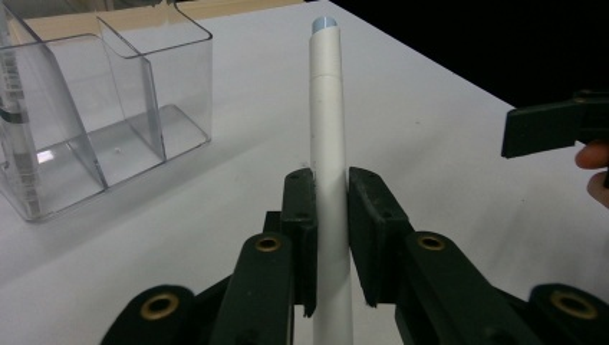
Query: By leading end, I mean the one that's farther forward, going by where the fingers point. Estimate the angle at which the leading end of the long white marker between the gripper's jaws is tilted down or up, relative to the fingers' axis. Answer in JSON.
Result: {"direction": "up", "degrees": 55}
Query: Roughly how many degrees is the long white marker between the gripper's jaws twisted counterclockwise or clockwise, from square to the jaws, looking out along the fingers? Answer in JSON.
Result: {"direction": "counterclockwise", "degrees": 2}
